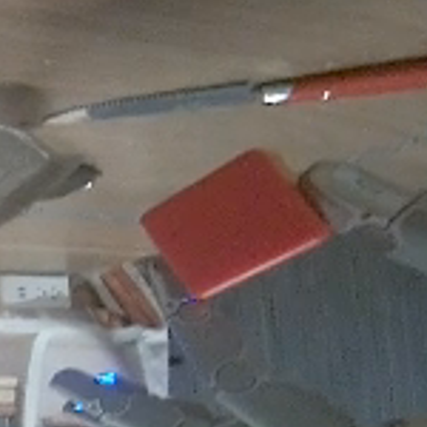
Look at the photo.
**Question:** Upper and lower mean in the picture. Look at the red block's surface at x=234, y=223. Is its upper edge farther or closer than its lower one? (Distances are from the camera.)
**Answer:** Farther

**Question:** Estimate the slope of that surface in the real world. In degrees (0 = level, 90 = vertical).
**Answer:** 86°

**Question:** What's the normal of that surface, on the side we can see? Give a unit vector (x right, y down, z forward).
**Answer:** (0.00, -0.26, -0.97)

